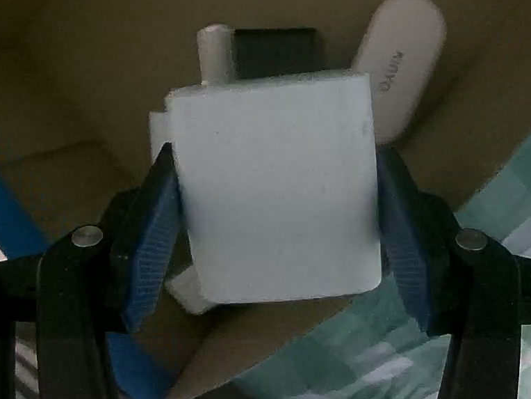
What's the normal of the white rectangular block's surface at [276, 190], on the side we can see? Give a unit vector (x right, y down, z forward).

[-0.09, 0.31, -0.95]

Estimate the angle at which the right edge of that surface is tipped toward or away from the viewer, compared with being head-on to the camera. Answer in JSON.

{"direction": "toward", "degrees": 4}

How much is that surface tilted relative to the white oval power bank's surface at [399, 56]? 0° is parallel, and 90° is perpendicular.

10 degrees

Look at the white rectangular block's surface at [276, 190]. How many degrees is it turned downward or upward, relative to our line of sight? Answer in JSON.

{"direction": "down", "degrees": 17}

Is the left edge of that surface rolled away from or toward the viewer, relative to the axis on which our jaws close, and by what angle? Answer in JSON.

{"direction": "away", "degrees": 4}

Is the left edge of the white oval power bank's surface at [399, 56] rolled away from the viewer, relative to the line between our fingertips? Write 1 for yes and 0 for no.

1

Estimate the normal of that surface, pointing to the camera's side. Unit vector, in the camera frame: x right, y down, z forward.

[-0.25, 0.26, -0.93]

